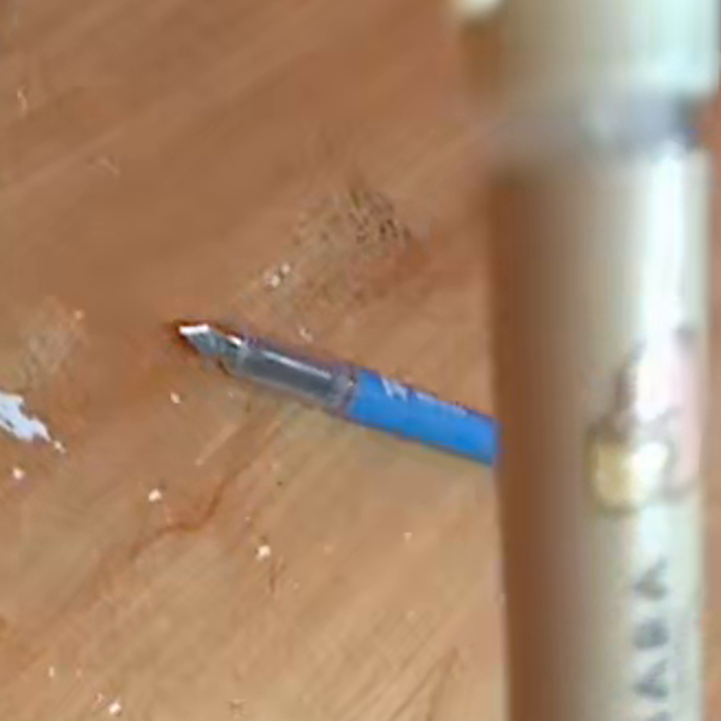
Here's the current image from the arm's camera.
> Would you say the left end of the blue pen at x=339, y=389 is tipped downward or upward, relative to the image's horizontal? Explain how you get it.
Ends: left x=177, y=331; right x=500, y=446
Result: Up
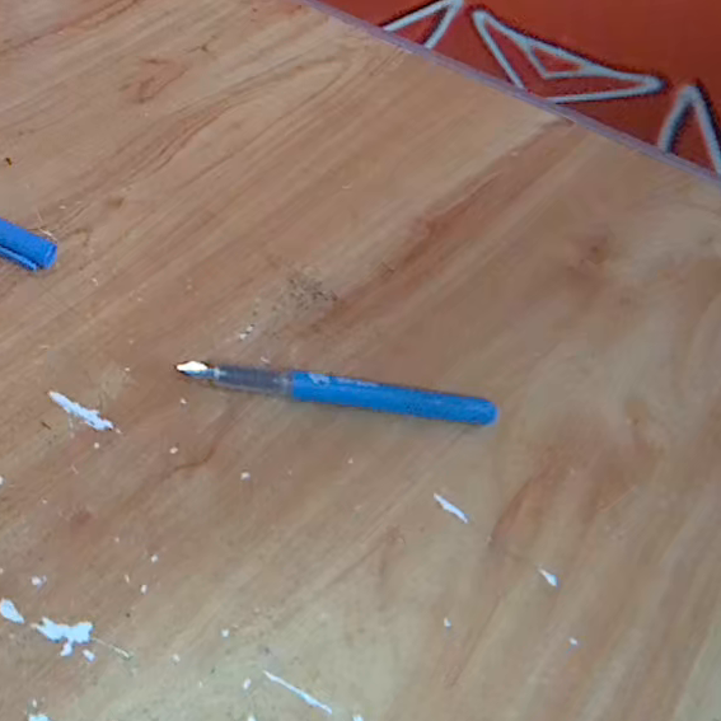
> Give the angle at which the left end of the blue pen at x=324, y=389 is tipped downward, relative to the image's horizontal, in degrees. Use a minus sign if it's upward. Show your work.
Ends: left x=177, y=369; right x=497, y=413
Result: -8
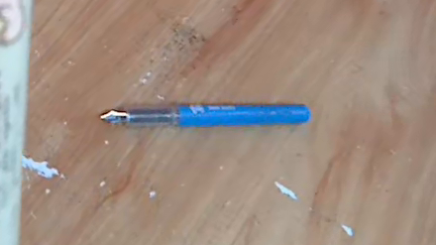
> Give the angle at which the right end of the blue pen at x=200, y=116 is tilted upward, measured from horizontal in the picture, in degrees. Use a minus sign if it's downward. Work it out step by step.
Ends: right x=310, y=114; left x=100, y=117
Result: 1
